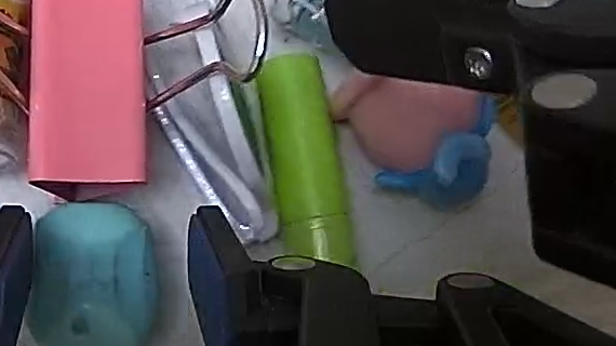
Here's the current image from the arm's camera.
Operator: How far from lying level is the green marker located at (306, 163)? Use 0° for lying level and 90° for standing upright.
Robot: 3°.
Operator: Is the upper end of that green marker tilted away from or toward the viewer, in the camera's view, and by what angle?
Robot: 7° away.
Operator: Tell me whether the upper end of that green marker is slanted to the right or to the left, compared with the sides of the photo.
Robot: Left.
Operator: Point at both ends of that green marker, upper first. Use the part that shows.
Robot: (286, 53) and (323, 274)
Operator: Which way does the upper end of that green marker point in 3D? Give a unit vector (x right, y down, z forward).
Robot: [-0.17, -0.98, 0.10]
